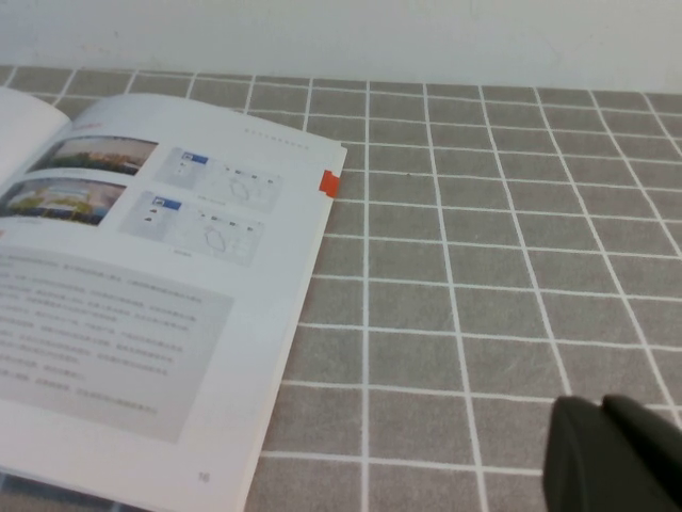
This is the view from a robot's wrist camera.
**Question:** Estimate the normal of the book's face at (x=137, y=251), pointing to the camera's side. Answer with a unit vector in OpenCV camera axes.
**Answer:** (0.28, -0.71, -0.65)

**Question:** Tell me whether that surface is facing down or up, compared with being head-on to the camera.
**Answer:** Up

